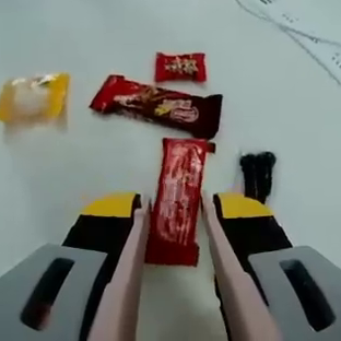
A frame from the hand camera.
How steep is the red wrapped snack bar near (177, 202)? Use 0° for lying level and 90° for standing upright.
2 deg.
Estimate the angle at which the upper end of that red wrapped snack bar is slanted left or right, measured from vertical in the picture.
10 deg right.
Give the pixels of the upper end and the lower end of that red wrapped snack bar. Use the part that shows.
(189, 137) and (165, 267)
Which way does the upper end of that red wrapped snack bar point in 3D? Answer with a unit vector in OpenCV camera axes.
(0.18, -0.96, 0.23)
